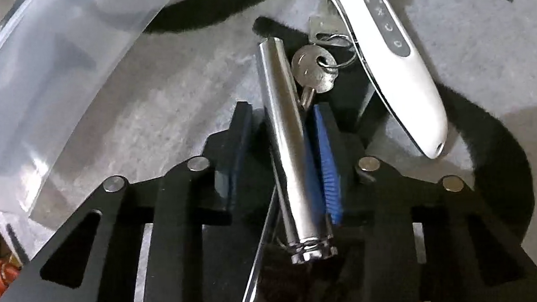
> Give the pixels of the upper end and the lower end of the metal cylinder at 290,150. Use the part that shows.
268,38 and 313,260
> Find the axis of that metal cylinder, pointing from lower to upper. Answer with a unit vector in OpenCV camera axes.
[-0.13, -0.89, 0.44]
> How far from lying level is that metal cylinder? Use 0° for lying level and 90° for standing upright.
12°
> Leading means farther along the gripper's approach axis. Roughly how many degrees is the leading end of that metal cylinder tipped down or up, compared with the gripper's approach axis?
27° up
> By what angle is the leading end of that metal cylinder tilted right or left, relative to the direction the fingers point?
10° left
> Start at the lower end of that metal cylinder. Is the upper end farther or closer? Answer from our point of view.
farther
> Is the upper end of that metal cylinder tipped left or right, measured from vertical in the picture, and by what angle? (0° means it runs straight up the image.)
12° left
